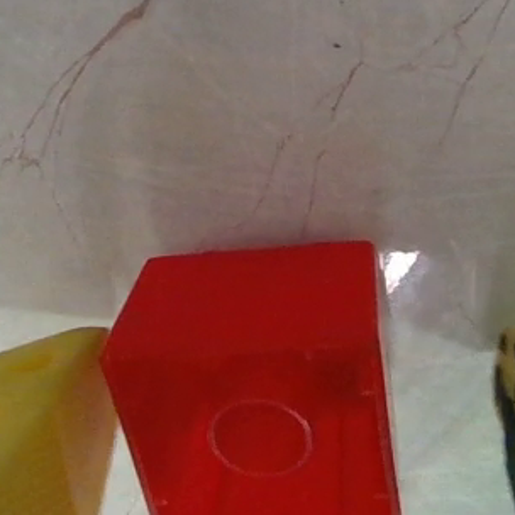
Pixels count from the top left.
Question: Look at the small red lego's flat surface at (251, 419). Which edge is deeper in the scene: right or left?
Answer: Left.

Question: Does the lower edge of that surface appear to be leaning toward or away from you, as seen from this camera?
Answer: Away.

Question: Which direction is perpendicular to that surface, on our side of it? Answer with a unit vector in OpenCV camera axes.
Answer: (-0.11, 0.51, -0.85)

